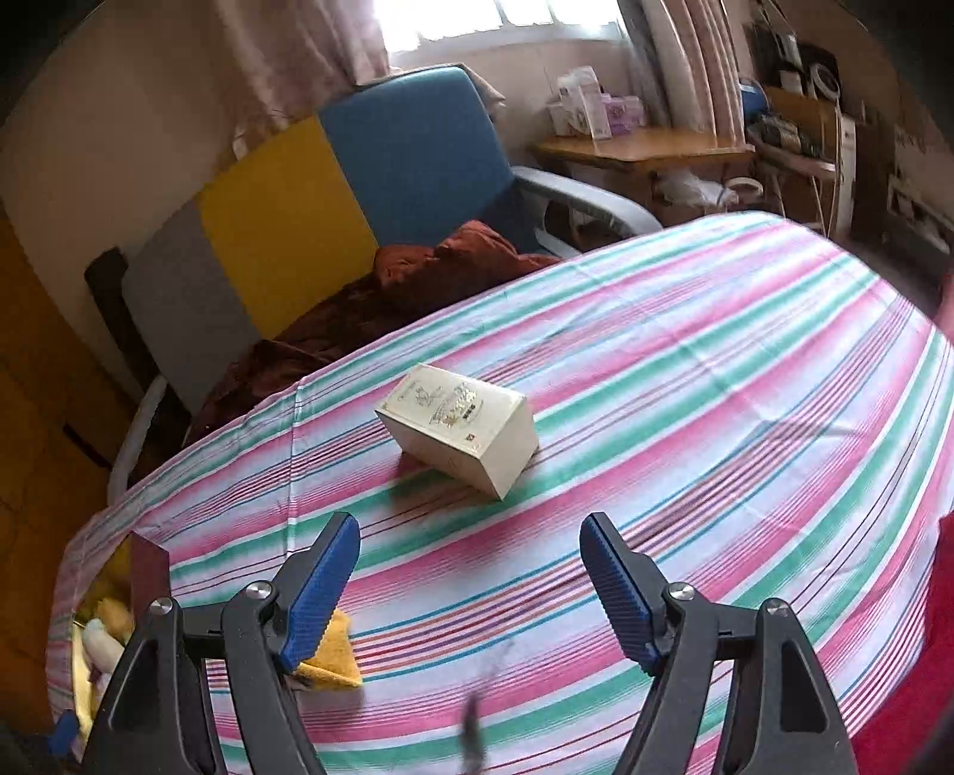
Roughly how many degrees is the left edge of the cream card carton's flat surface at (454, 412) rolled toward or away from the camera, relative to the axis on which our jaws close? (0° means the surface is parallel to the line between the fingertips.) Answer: away from the camera by 17 deg
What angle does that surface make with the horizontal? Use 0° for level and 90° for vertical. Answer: 1 deg
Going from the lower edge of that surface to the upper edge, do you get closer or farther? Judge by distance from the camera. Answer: farther
